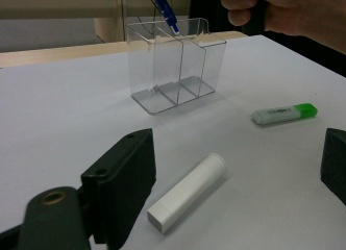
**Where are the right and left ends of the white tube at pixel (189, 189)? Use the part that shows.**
(222, 159) and (152, 223)

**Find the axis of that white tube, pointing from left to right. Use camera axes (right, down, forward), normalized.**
x=0.73, y=-0.45, z=0.51

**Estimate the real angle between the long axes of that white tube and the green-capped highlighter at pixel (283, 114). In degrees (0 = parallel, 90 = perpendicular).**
27 deg

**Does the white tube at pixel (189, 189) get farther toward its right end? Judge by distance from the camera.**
Yes

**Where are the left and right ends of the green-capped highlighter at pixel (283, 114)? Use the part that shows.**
(251, 119) and (317, 109)

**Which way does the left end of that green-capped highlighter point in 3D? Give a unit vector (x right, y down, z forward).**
x=-0.96, y=0.15, z=-0.24

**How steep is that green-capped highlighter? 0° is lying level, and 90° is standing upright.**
0 deg

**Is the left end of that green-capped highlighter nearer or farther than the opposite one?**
Nearer

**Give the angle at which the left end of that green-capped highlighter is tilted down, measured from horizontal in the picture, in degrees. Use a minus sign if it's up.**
9

